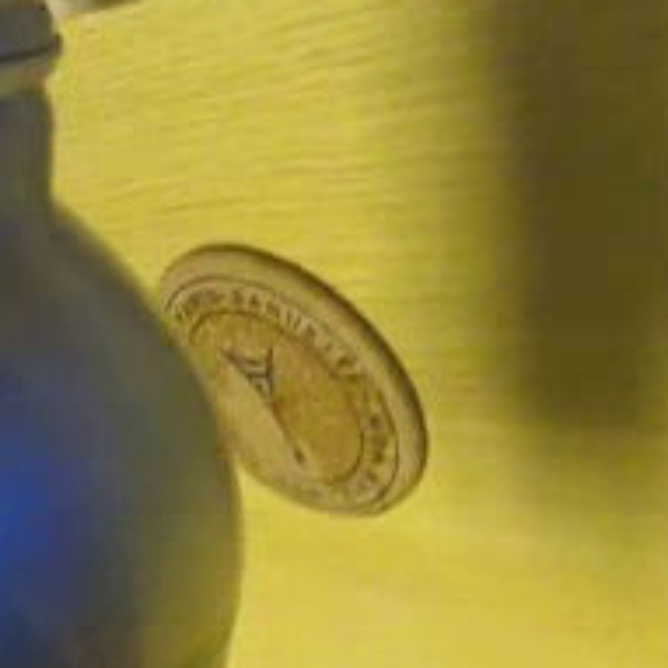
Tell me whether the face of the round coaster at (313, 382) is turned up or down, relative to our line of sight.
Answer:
Down
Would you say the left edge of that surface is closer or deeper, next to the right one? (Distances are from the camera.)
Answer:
Deeper
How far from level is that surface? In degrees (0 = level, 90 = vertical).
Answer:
2 degrees
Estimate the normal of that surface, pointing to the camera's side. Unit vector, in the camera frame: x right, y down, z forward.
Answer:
(-0.56, 0.57, -0.60)
